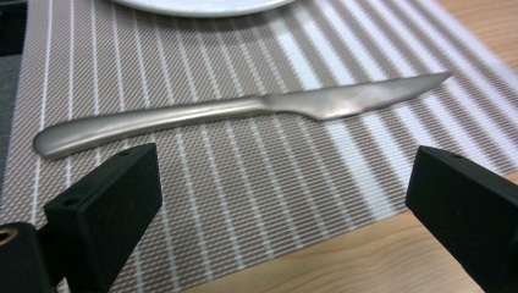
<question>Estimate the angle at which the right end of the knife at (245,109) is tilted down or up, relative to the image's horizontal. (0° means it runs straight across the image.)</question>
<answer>up by 7 degrees</answer>
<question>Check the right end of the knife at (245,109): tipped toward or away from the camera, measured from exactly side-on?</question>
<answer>away</answer>
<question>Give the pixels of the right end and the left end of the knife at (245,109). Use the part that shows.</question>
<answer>(451,86) and (30,135)</answer>
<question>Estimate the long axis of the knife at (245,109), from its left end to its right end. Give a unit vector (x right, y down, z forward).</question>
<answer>x=0.97, y=-0.14, z=0.18</answer>
